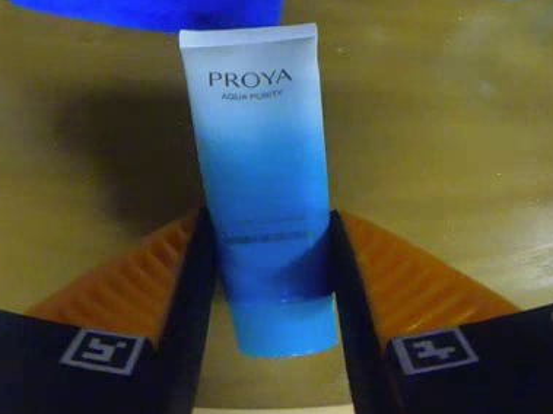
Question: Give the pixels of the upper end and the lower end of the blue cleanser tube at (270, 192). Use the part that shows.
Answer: (250, 24) and (291, 356)

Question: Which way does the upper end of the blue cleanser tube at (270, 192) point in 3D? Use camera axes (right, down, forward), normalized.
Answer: x=-0.10, y=-0.93, z=-0.35

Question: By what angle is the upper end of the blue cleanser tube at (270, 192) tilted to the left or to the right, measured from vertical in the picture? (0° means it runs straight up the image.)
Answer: 7 degrees to the left

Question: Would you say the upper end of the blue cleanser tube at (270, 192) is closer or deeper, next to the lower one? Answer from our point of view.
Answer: closer

